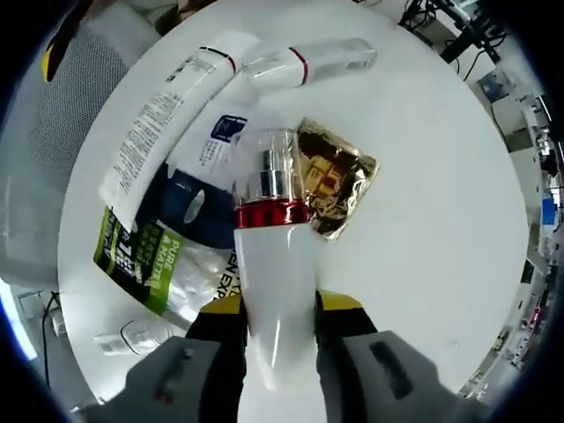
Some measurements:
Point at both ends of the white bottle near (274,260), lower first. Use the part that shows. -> (286,388) and (266,130)
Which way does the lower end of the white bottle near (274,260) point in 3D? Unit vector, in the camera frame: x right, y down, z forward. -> (0.07, 0.99, -0.10)
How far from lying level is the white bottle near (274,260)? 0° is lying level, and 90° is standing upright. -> 4°
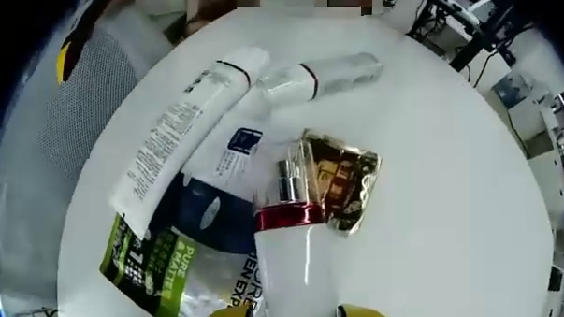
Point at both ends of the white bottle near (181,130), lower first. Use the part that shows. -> (126,231) and (262,48)
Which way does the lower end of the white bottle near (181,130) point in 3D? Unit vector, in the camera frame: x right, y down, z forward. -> (-0.56, 0.79, -0.25)
